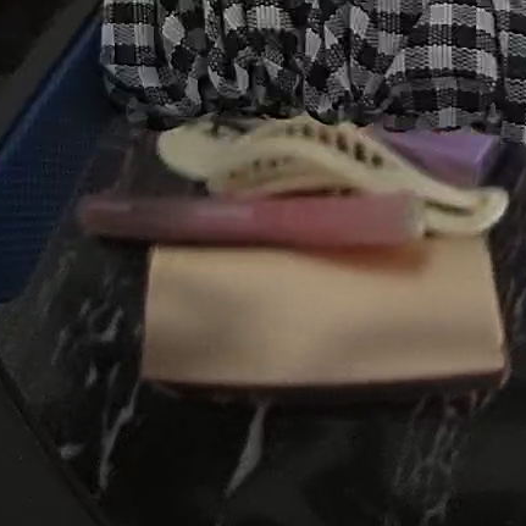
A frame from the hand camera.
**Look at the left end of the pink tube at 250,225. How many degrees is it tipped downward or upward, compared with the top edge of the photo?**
2 degrees up

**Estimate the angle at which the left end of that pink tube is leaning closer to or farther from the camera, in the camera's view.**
39 degrees farther

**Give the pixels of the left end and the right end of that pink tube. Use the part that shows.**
78,212 and 422,221

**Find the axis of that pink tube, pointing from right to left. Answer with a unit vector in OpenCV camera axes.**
(-0.81, -0.02, 0.59)

